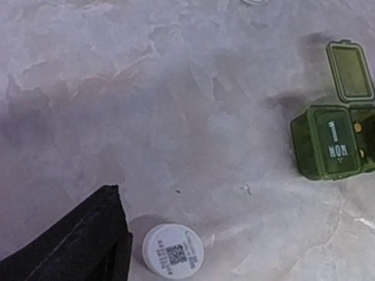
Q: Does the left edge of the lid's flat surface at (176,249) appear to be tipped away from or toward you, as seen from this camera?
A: toward me
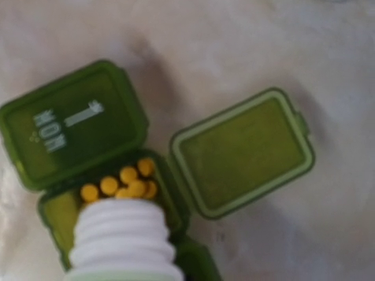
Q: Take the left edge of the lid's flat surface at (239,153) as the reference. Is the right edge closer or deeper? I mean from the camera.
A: deeper
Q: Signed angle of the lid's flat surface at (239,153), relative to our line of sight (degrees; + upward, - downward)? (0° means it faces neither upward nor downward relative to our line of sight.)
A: 0
